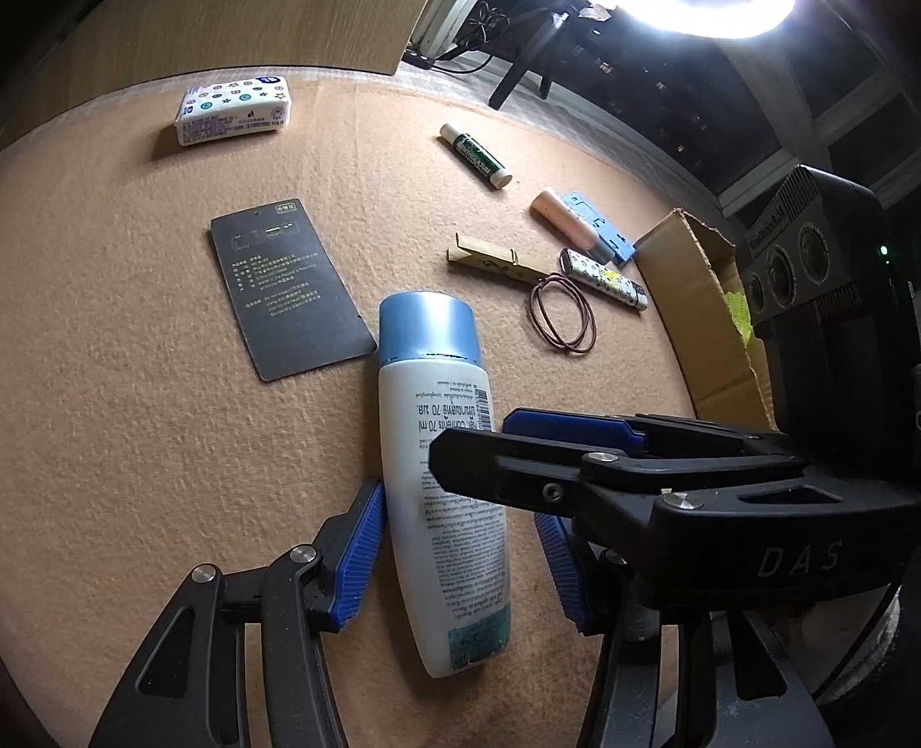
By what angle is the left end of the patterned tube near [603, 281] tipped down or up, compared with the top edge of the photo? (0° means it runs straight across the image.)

27° up

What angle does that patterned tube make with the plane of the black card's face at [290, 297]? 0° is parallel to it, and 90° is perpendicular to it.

0°

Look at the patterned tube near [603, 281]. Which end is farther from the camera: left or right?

right

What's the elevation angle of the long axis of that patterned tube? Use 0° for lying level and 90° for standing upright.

0°

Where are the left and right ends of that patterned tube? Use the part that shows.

[558, 259] and [648, 304]

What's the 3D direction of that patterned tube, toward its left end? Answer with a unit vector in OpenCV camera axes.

(-0.91, -0.19, -0.37)

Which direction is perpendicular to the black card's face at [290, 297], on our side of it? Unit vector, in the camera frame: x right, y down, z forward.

(0.42, -0.36, -0.83)

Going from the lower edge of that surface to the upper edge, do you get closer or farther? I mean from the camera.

farther

